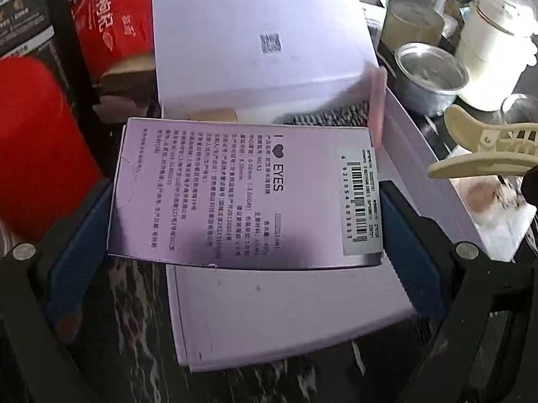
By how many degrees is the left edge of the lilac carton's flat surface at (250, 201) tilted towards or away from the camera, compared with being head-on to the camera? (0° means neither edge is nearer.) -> 2 degrees towards.
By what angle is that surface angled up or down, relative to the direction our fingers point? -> 44 degrees up.
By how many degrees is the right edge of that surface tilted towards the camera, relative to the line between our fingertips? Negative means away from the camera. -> 0
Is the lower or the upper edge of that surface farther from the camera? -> Upper.
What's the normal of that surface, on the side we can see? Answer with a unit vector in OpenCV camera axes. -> x=0.09, y=-0.16, z=-0.98
